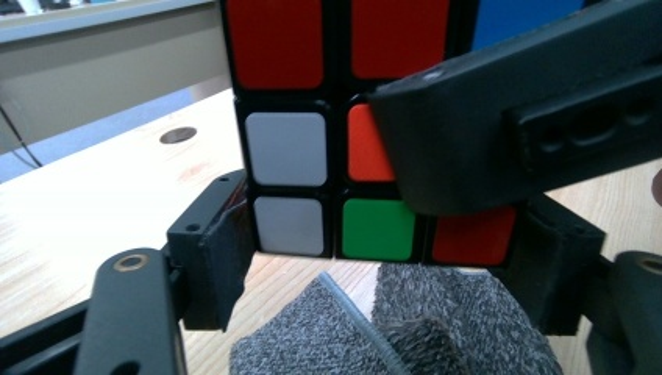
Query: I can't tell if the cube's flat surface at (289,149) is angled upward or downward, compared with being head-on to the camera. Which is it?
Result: down
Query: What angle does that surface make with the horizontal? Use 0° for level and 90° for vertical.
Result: 80 degrees
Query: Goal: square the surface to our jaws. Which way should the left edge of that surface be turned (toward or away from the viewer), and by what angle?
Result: turn it toward the viewer by 5 degrees
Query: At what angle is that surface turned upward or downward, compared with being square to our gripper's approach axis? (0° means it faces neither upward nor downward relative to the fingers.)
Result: down by 9 degrees
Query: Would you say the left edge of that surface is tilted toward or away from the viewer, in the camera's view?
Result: away
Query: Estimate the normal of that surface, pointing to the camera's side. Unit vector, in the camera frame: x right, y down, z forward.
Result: [-0.09, 0.44, -0.89]
